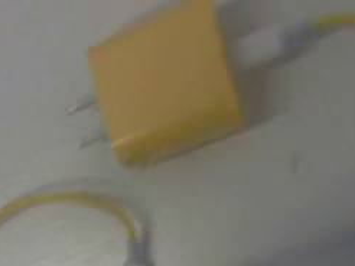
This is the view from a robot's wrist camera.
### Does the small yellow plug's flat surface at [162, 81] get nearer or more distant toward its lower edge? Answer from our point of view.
Nearer.

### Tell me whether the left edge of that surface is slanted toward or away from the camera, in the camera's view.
Away.

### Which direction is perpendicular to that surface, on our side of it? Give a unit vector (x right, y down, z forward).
x=-0.19, y=-0.10, z=-0.98

